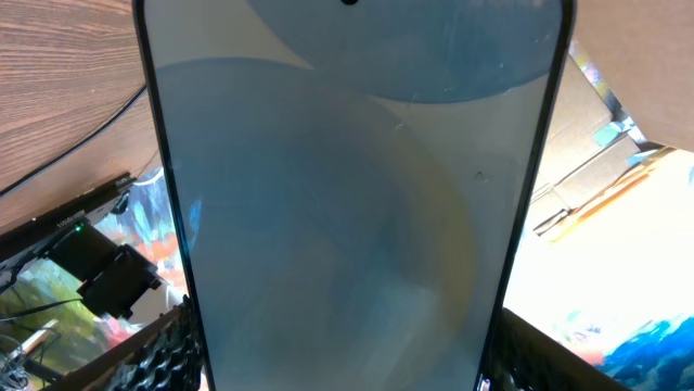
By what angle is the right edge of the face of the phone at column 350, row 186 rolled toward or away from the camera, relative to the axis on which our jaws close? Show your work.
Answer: Normal (right, down, forward): x=-0.04, y=0.35, z=-0.94
Line between the fingertips: x=1.00, y=0.01, z=0.00
Result: 2 deg toward the camera.
